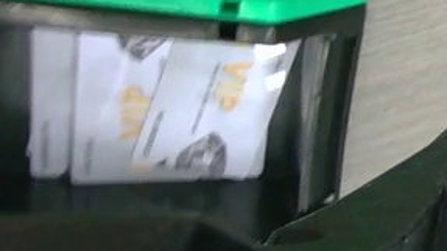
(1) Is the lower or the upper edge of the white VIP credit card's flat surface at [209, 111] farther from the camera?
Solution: Lower.
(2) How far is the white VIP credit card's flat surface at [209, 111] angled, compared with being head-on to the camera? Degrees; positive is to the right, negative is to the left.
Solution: -2
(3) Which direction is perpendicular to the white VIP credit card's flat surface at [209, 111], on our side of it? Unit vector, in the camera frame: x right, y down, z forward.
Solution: (-0.01, 0.44, -0.90)
